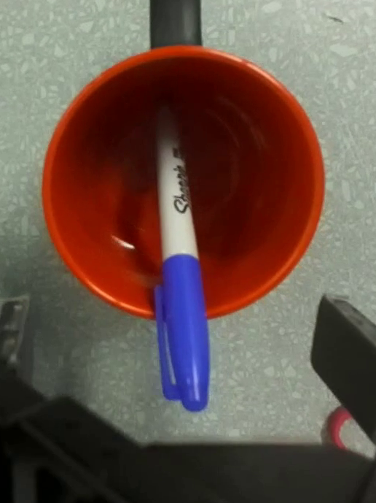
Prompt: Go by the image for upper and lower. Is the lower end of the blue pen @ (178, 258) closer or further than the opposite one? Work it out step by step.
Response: Ends: lower (189, 411); upper (167, 107)
Axis, upper to lower (right, down, forward): [0.07, 0.82, -0.57]
Result: Closer.

